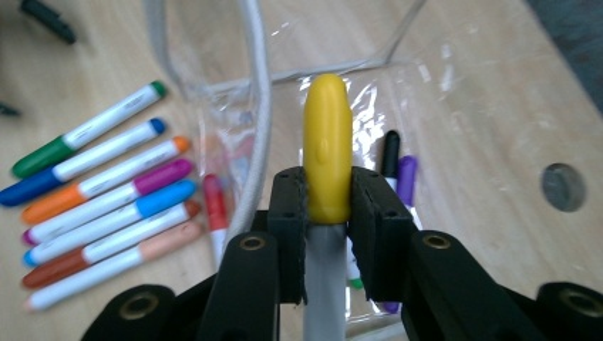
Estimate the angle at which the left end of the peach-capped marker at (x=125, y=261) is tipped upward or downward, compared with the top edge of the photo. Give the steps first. Ends: left (x=24, y=308); right (x=200, y=226)
Result: Down by 25 deg.
